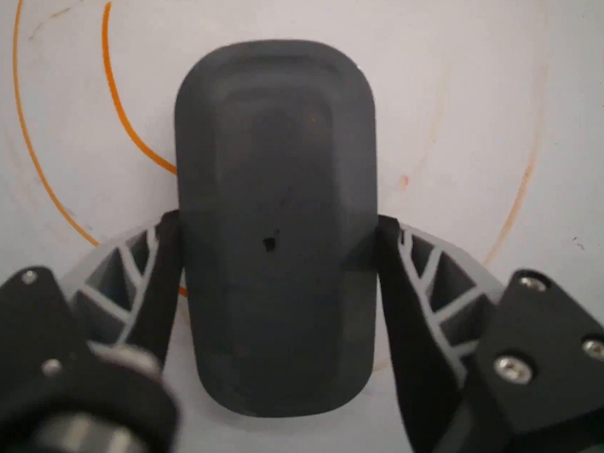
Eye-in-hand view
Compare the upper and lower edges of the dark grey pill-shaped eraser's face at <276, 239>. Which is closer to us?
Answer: upper
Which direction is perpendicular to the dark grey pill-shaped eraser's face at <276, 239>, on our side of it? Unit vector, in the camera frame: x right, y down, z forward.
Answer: (0.07, 0.33, -0.94)
